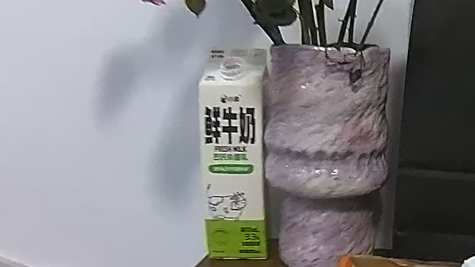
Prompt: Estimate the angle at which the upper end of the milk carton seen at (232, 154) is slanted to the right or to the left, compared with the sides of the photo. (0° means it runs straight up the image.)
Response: left by 3°

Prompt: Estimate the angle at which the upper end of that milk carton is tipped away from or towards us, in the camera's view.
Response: towards by 12°

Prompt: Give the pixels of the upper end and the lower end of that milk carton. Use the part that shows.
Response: (230, 49) and (242, 260)

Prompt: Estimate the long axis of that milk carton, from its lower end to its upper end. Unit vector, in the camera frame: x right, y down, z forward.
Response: x=-0.05, y=-0.99, z=-0.16

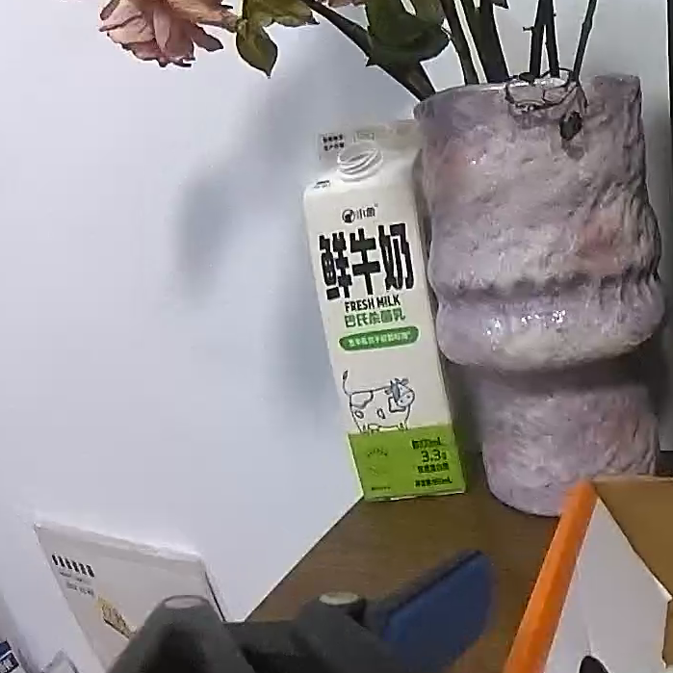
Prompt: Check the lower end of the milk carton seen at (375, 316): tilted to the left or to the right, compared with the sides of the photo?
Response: right

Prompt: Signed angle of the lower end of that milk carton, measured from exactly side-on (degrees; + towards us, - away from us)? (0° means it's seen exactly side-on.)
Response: -11

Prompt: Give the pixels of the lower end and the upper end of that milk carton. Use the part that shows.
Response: (415, 502) and (352, 128)

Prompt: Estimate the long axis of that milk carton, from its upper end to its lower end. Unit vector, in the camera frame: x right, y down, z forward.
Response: x=0.20, y=0.96, z=0.19

